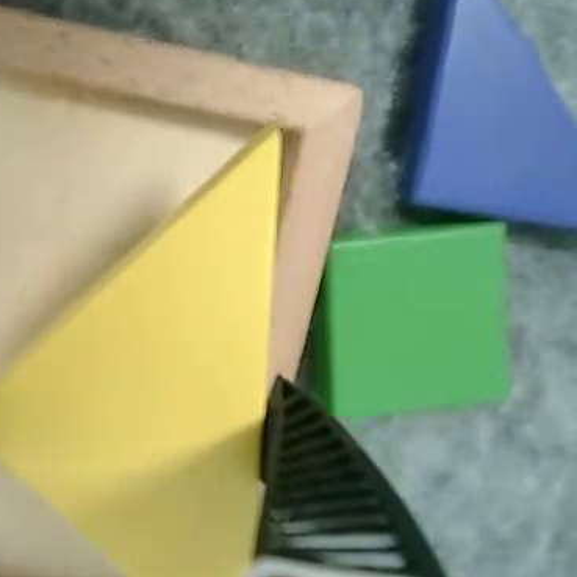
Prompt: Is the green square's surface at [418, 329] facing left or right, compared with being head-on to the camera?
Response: Right.

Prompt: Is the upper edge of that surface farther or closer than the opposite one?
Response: Closer.

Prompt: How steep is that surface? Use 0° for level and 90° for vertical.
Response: 1°.

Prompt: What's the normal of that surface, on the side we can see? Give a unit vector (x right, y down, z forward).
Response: x=0.34, y=0.37, z=-0.86

